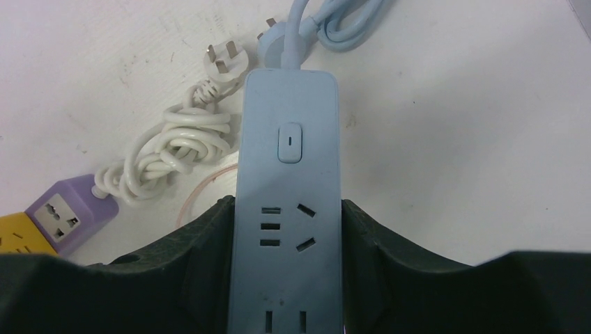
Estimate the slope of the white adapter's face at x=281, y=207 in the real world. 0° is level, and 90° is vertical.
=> 25 degrees.
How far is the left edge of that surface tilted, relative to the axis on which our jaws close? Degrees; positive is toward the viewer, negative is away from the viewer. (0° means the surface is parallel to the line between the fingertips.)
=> 1
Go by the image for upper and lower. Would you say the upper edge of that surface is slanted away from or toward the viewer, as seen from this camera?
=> Away.
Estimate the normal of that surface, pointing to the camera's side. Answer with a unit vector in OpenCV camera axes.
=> (0.04, -0.30, -0.95)
